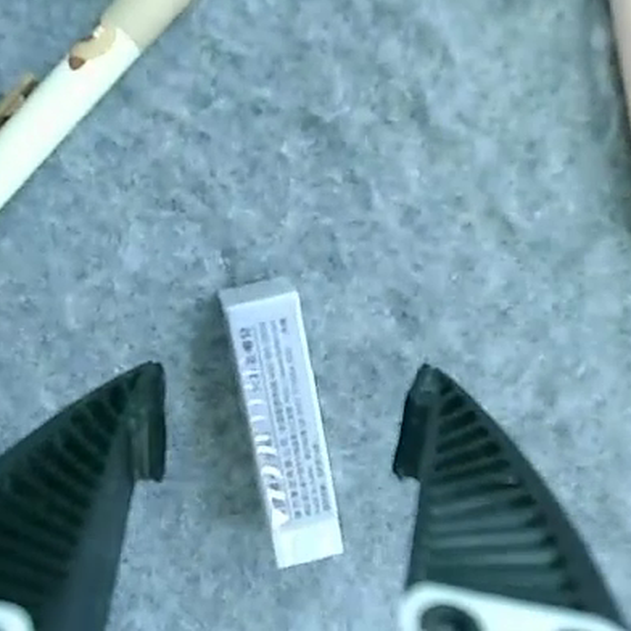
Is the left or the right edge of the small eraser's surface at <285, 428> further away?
Right.
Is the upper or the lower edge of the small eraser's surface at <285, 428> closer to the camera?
Upper.
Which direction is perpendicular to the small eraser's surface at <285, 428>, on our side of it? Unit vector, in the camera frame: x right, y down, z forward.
[0.22, 0.25, -0.94]
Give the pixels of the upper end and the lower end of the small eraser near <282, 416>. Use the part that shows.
<256, 282> and <310, 563>
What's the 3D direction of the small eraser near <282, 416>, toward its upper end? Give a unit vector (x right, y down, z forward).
[-0.16, -0.94, -0.28]
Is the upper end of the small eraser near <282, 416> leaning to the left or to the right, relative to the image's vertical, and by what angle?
11 deg left.
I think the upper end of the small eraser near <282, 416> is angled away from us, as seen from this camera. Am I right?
No.
